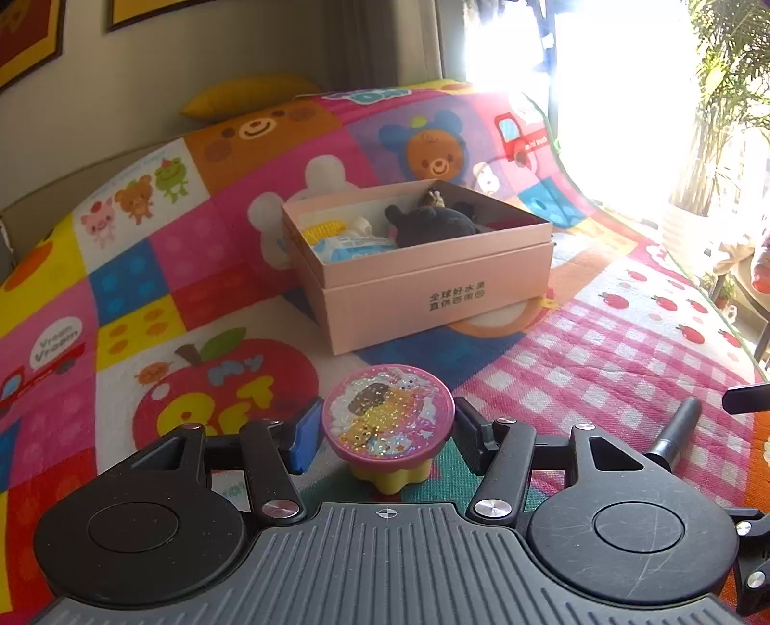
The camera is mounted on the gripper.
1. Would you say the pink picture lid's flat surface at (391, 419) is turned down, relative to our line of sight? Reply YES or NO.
NO
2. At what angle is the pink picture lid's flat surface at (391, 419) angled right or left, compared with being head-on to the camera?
6 degrees left.
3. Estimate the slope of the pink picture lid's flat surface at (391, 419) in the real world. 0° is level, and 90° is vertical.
8 degrees.
